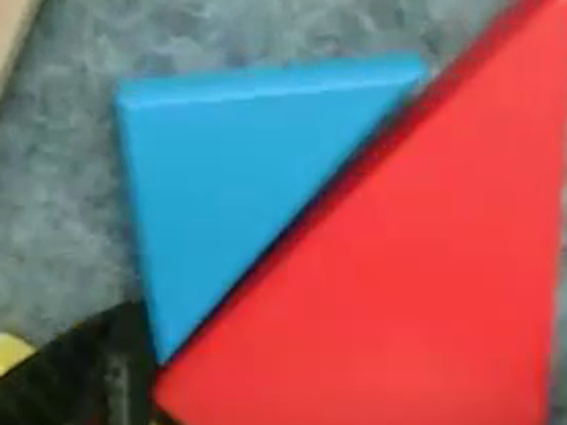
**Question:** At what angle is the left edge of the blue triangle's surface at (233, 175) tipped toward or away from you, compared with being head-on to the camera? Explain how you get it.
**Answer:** Normal (right, down, forward): x=0.10, y=0.37, z=-0.92
Result: Toward by 3°

